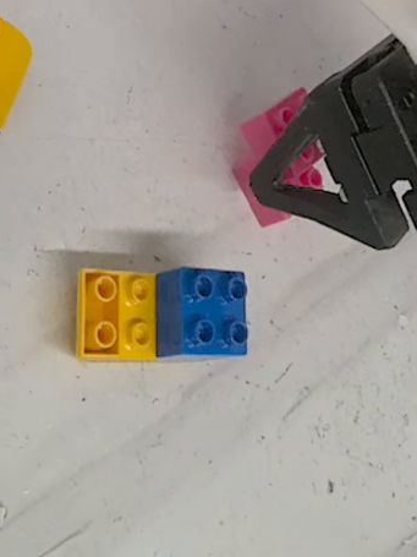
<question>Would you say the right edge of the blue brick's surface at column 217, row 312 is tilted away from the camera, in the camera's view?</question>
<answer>yes</answer>
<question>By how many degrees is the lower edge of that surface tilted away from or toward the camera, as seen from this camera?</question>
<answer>toward by 5°</answer>
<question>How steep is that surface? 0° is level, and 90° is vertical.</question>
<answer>2°</answer>
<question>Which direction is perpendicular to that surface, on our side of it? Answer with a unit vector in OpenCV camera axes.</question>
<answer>[0.58, -0.10, -0.81]</answer>
